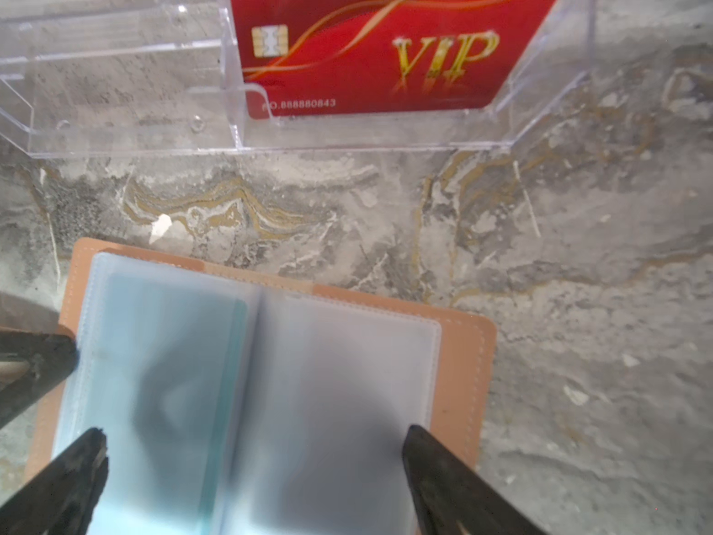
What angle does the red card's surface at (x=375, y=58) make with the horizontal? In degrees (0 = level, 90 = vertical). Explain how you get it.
Normal (right, down, forward): [0.03, 0.92, -0.39]
Up: [0.16, -0.08, -0.98]
Result: 72°

